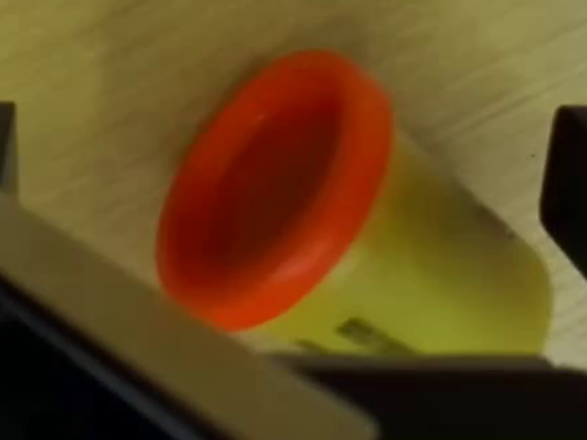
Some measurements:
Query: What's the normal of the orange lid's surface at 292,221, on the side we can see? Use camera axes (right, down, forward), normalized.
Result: x=-0.59, y=-0.43, z=-0.69
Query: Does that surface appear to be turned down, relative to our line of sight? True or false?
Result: false
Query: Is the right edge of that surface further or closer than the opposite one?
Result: closer
